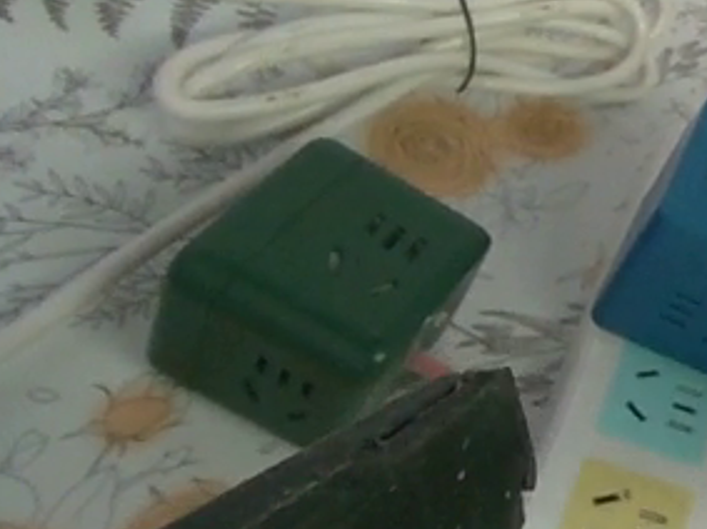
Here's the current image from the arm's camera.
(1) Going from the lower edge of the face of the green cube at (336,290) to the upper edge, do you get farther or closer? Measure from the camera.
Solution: Farther
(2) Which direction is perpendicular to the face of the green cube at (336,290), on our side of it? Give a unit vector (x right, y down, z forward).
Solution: (0.17, -0.51, -0.84)
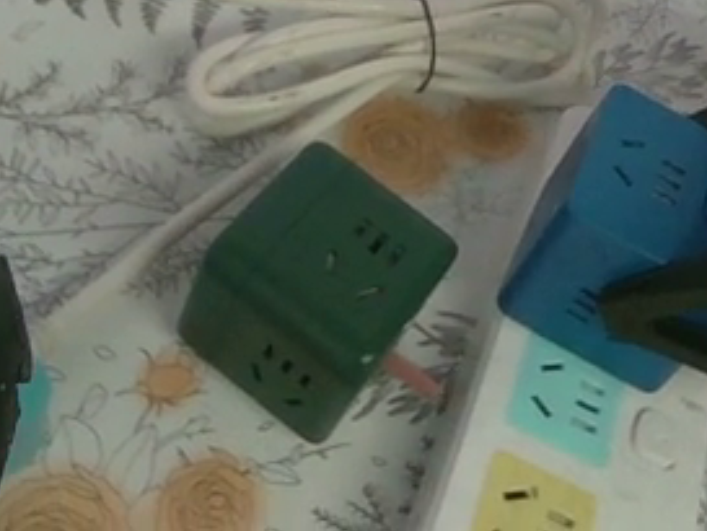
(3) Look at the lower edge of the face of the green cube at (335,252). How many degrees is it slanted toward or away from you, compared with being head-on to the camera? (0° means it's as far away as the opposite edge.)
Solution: Toward by 29 degrees
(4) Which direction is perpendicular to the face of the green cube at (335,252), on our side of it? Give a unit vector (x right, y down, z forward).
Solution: (0.27, -0.46, -0.84)
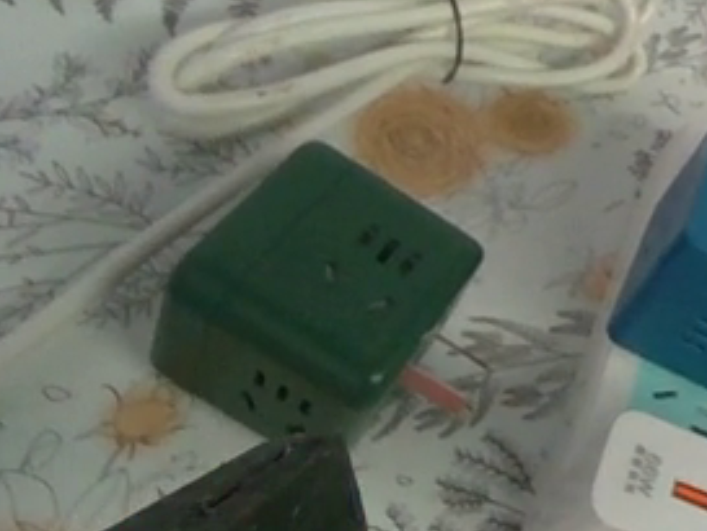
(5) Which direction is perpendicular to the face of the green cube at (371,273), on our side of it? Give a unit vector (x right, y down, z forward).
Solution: (0.19, -0.47, -0.86)
